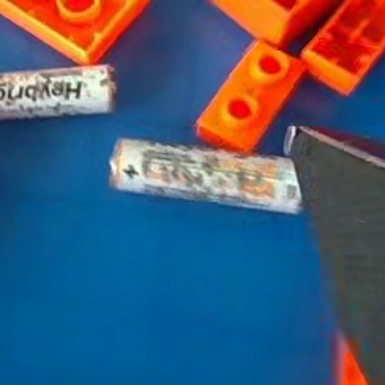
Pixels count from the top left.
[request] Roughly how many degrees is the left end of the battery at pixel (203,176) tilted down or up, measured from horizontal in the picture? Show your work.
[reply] Ends: left (110,164); right (303,189)
Result: up by 7 degrees
